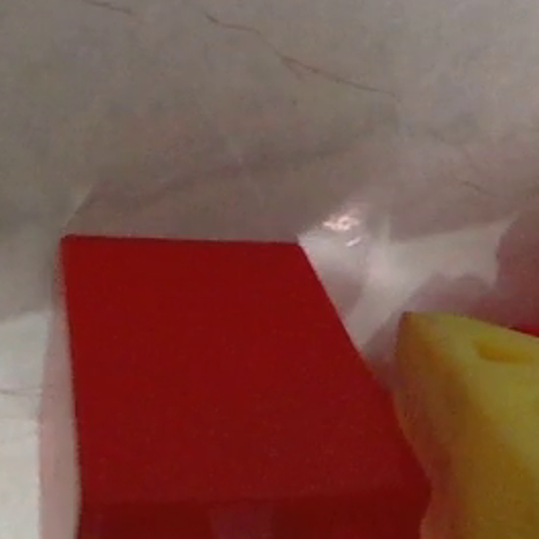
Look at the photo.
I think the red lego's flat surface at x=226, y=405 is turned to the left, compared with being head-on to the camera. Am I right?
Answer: No.
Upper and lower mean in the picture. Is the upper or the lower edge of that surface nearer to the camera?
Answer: Lower.
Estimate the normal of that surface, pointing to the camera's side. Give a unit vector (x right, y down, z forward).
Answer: (0.19, -0.83, -0.53)
